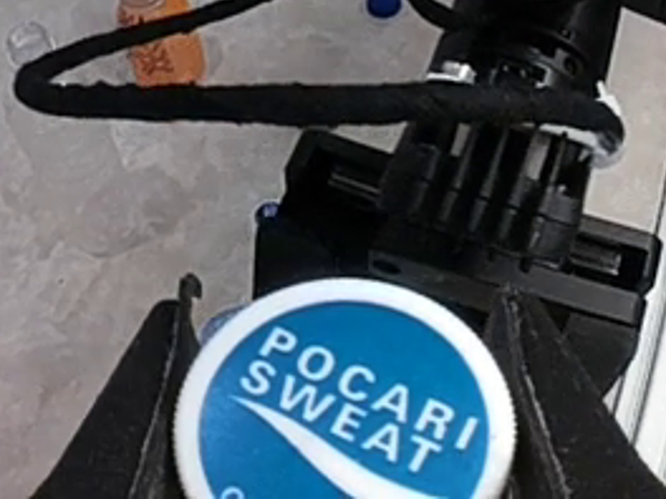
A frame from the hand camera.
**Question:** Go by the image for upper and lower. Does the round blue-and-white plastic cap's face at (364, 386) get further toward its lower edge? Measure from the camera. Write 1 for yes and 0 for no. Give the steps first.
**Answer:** Normal (right, down, forward): x=-0.02, y=-0.45, z=-0.89
Result: 0

